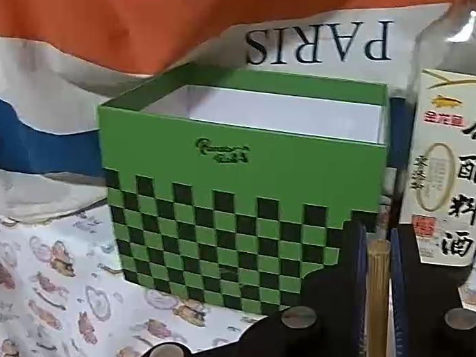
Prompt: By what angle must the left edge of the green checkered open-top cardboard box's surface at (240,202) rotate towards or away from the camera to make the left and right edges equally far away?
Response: Turn it 21° towards the camera.

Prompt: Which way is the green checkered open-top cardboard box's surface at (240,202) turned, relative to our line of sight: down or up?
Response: Down.

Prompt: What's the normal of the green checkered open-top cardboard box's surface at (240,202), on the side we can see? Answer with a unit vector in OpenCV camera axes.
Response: (-0.32, 0.43, -0.84)

